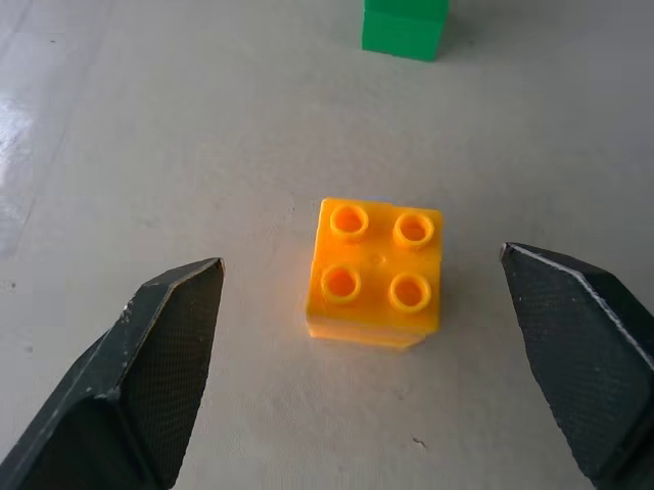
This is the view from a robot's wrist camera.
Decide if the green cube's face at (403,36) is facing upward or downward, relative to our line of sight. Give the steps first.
Normal (right, down, forward): [-0.24, 0.86, -0.44]
Result: Down.
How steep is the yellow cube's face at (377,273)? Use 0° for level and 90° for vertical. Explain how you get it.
Normal (right, down, forward): [-0.03, -0.40, -0.92]
Up: [-0.02, -0.37, -0.93]
Result: 2 deg.
